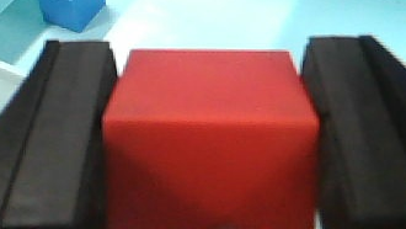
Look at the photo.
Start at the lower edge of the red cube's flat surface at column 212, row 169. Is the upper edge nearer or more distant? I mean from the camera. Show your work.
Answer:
Normal (right, down, forward): x=0.03, y=0.54, z=-0.84
Result: nearer
